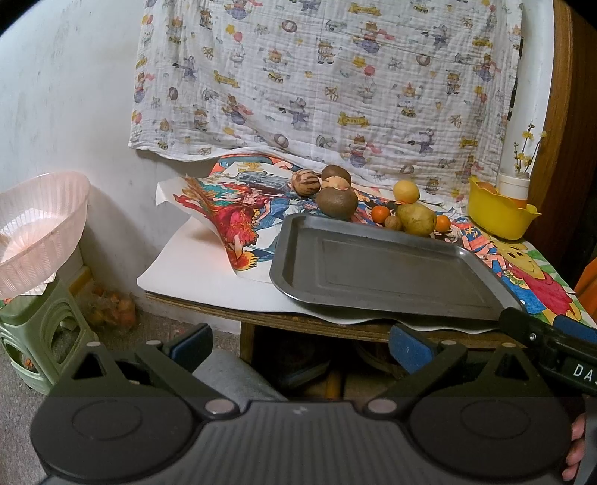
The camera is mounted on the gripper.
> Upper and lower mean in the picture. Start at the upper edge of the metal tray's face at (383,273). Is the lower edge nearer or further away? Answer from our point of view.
nearer
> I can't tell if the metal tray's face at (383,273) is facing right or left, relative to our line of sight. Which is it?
right
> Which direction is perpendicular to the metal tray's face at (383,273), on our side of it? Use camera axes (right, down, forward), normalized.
(0.16, -0.88, -0.45)
